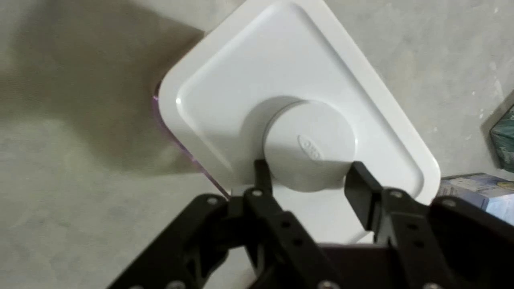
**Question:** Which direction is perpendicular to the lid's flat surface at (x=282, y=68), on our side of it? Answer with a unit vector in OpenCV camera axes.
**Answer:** x=0.05, y=0.26, z=-0.96

